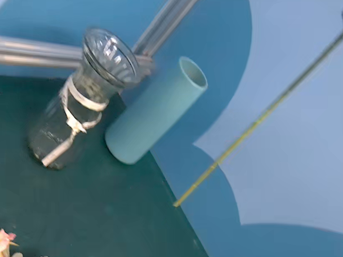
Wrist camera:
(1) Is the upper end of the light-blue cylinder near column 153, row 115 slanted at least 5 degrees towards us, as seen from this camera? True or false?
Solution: True
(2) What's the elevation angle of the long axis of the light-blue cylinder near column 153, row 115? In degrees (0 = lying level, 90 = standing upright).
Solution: 86 degrees
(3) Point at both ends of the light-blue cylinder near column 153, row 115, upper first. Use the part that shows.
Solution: column 200, row 67 and column 113, row 156
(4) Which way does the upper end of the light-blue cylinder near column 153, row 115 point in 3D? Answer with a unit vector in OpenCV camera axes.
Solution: (0.69, -0.61, -0.40)
